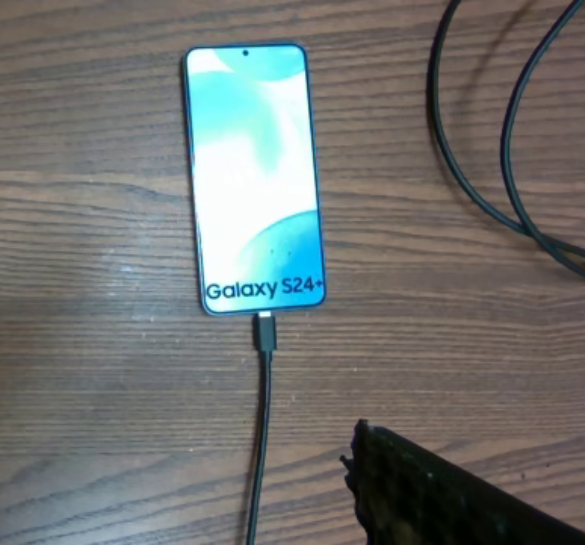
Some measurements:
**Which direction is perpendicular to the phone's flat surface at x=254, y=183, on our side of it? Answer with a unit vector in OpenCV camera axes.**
[0.38, -0.03, -0.92]

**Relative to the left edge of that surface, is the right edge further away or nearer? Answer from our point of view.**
Further away

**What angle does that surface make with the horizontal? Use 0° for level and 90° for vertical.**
1°

